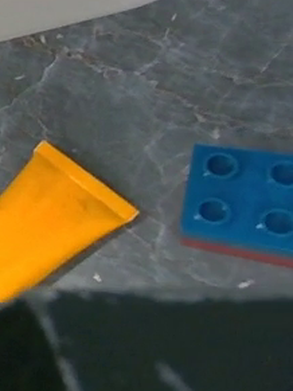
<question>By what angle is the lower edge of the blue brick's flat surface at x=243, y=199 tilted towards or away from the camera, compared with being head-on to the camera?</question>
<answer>12 degrees towards.</answer>
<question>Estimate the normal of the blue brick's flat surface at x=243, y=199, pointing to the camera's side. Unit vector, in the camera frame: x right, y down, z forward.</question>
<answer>(-0.01, -0.20, -0.98)</answer>
